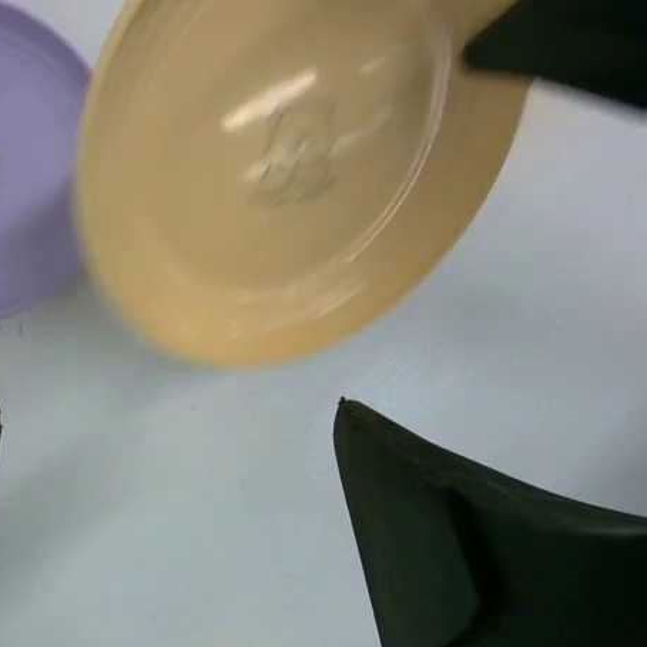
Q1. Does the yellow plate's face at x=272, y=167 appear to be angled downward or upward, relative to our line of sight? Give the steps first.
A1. Normal (right, down, forward): (0.60, 0.47, -0.65)
Result: Down

